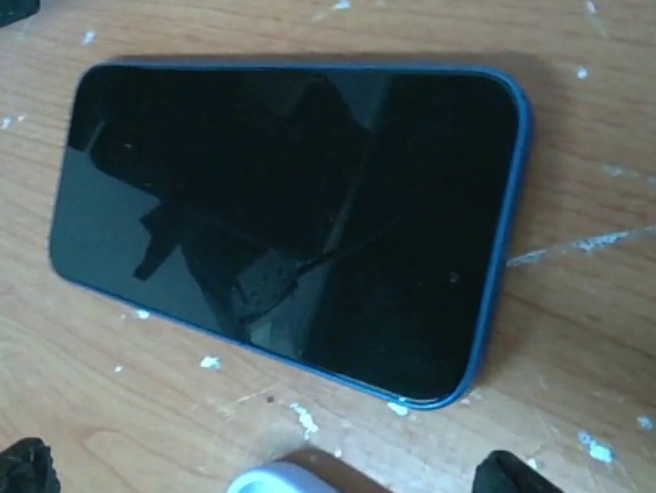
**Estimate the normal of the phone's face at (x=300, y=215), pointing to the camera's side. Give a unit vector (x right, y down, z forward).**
(-0.52, -0.05, -0.85)

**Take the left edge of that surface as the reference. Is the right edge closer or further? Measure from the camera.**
closer

